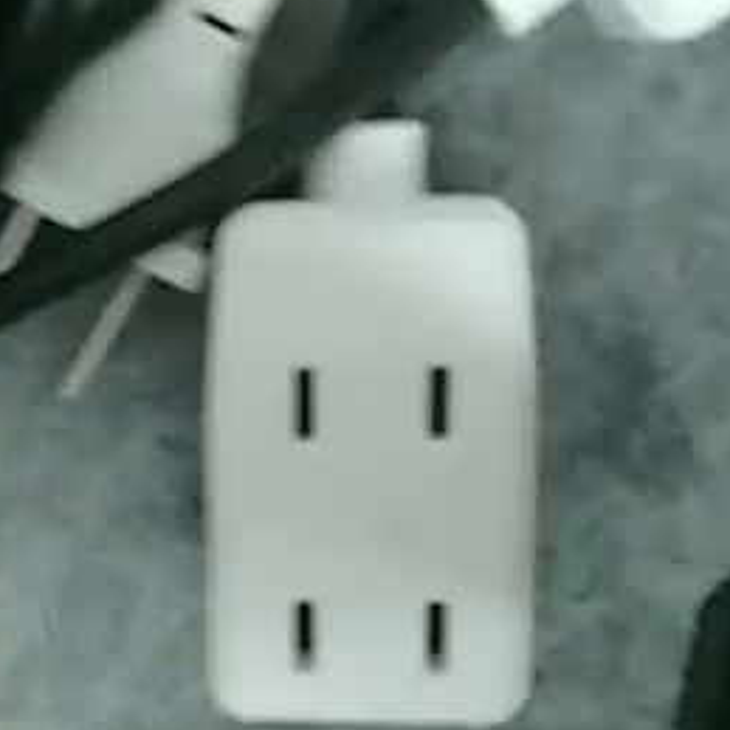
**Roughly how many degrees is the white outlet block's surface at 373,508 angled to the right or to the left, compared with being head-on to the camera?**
4° to the right

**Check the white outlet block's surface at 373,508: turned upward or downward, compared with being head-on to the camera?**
downward

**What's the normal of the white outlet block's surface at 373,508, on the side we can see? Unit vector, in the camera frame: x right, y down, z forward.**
(0.07, 0.12, -0.99)

